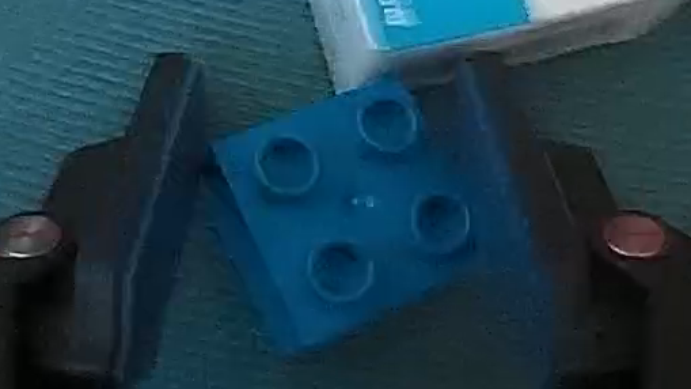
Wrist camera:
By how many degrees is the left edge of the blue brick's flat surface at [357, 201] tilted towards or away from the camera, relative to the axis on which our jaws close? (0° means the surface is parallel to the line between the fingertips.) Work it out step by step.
Normal (right, down, forward): x=0.17, y=-0.22, z=-0.96
Line between the fingertips: x=1.00, y=-0.01, z=0.05
Result: 7 degrees towards.
